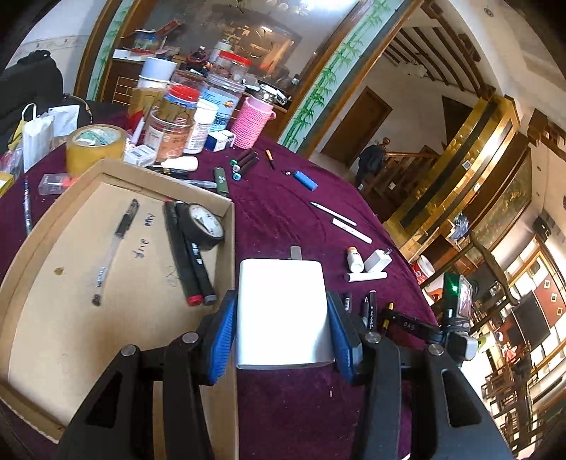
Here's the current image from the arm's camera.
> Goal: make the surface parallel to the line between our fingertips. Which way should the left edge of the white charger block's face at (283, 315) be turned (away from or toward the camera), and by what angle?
Turn it away from the camera by 7°
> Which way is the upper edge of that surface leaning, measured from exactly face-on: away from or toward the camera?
Away from the camera
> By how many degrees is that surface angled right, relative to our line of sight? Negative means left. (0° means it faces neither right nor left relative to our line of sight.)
9
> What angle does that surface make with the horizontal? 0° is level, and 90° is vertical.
23°
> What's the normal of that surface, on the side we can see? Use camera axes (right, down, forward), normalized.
(0.15, -0.67, -0.73)
